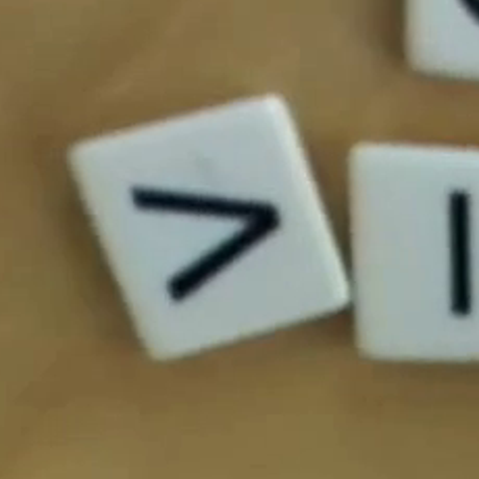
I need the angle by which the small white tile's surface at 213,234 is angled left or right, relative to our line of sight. left by 7°
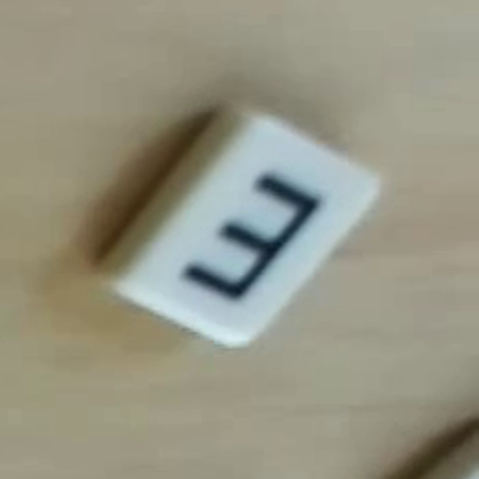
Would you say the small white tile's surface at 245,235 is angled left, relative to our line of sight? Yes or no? no
